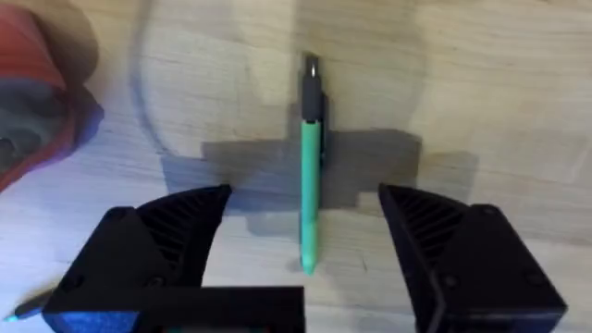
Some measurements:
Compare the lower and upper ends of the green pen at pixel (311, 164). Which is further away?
Lower

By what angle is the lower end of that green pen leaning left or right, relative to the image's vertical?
2 deg left

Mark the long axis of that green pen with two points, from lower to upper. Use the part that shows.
(307, 274) and (314, 55)

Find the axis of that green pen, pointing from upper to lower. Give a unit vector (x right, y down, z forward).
x=0.00, y=0.87, z=0.48

